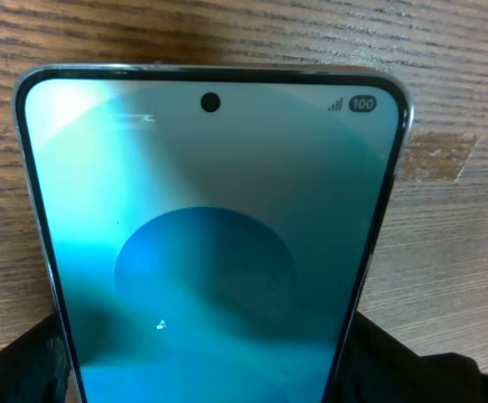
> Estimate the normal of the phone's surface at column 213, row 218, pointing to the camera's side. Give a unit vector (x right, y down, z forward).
(0.13, 0.40, -0.90)
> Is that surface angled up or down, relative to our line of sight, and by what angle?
27° down
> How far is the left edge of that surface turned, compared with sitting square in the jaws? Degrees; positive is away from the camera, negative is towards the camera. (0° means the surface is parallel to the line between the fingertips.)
-3
